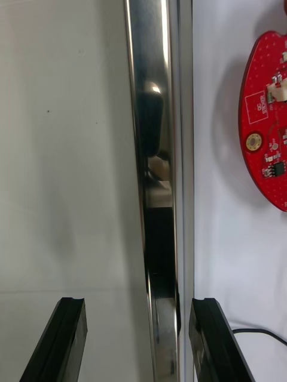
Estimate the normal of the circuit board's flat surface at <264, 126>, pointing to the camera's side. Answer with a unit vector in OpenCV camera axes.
[0.16, 0.29, -0.94]
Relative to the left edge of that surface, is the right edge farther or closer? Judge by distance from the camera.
Farther.
